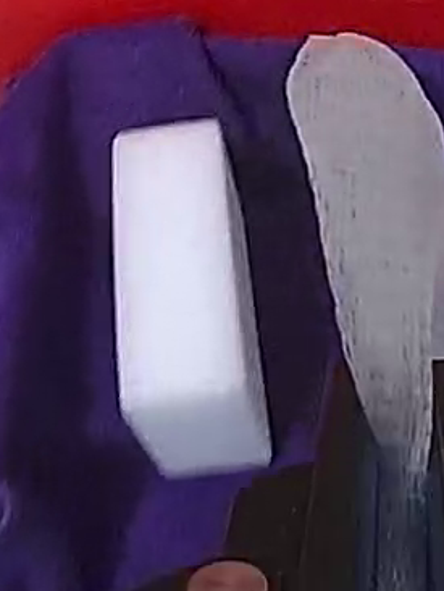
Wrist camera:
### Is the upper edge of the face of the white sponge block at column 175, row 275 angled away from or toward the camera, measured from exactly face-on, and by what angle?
away from the camera by 31°

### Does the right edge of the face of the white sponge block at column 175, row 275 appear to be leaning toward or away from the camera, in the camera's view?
toward the camera

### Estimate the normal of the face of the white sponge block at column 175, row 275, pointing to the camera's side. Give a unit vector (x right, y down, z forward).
(-0.14, -0.48, -0.86)

